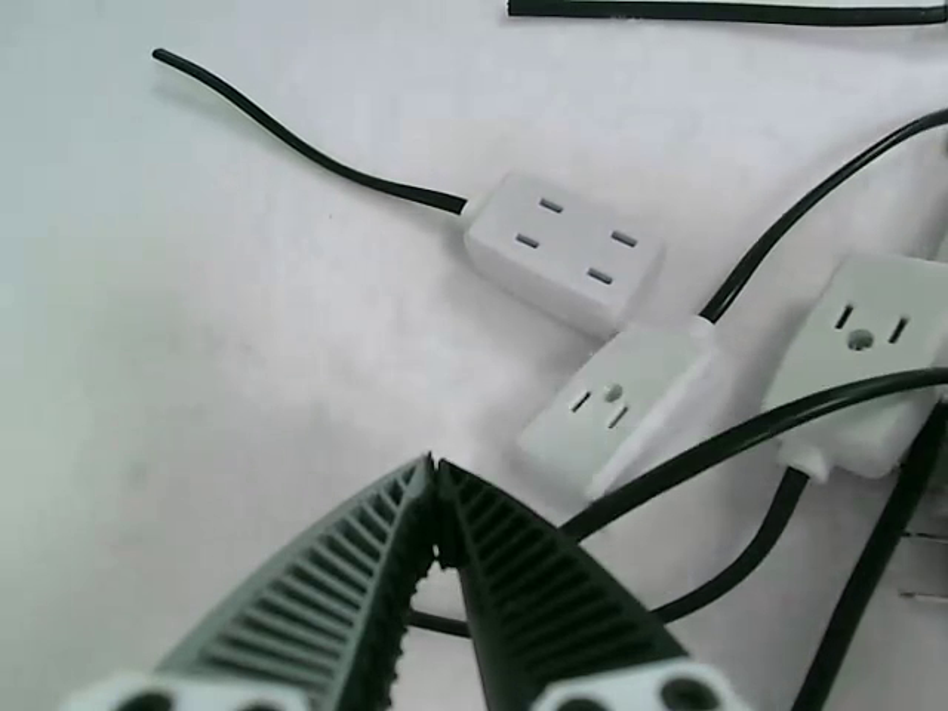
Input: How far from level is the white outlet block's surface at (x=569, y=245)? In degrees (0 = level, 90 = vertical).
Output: 5 degrees
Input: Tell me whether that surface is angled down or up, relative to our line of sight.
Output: up
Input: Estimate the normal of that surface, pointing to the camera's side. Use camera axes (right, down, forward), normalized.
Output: x=-0.13, y=-0.32, z=-0.94
